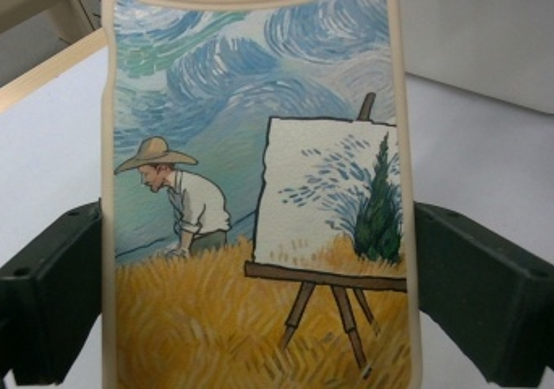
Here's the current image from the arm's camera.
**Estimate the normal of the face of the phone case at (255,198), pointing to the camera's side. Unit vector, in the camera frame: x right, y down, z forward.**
x=0.15, y=-0.09, z=-0.98

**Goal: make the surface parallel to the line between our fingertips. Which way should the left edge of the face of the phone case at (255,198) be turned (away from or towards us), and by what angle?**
turn it 1° away from us

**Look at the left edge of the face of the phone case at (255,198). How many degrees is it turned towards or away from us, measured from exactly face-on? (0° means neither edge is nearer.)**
5° towards us

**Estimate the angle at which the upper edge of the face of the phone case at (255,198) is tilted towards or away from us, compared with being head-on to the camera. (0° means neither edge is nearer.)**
5° away from us

